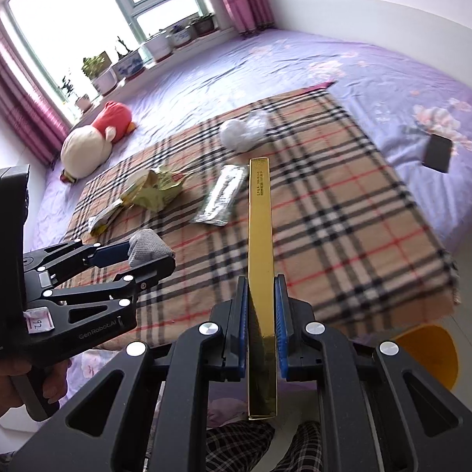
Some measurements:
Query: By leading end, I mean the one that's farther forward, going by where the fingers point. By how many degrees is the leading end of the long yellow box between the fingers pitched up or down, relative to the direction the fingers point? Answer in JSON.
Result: {"direction": "up", "degrees": 43}
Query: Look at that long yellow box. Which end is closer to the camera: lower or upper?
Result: lower
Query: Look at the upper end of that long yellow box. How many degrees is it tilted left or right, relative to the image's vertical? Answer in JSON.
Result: {"direction": "left", "degrees": 1}
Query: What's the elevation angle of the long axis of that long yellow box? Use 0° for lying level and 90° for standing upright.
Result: 4°
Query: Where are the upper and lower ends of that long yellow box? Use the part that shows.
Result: [260, 157] and [264, 419]
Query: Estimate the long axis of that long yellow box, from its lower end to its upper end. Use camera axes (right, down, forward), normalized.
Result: [0.04, -0.88, 0.47]
